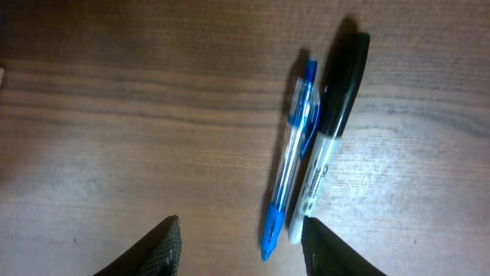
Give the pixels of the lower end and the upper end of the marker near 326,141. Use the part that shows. 292,243 and 361,32
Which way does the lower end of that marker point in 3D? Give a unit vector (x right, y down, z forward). (-0.14, 0.88, 0.46)
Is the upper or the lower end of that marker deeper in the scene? Lower
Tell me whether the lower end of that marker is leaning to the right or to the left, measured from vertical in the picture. Left
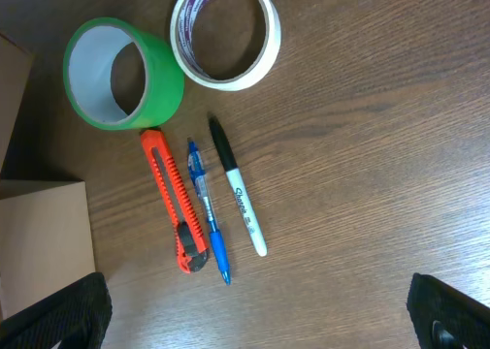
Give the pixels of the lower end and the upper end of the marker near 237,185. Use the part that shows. 264,255 and 210,114
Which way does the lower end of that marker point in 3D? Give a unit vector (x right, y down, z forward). (0.35, 0.93, 0.05)
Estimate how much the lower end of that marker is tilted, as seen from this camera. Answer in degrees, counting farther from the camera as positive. 4
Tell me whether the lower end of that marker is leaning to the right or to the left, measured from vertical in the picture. Right
